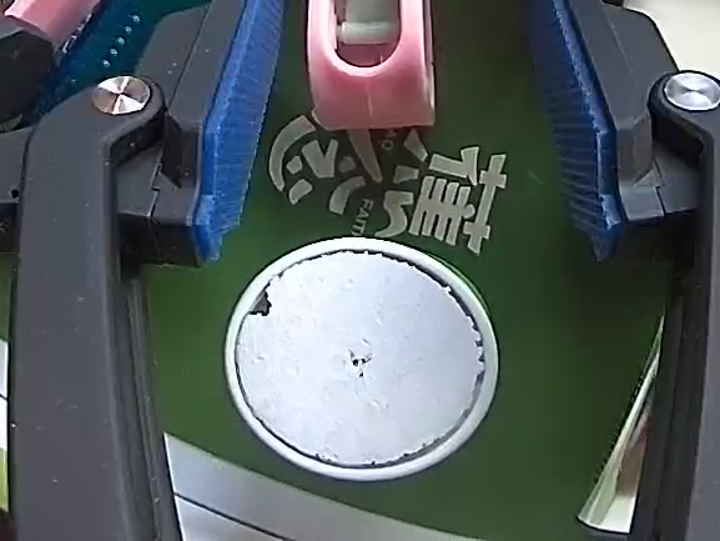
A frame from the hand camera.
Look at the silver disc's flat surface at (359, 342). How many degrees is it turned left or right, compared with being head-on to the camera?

10° left

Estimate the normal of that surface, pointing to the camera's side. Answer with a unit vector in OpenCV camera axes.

(-0.17, 0.02, -0.99)

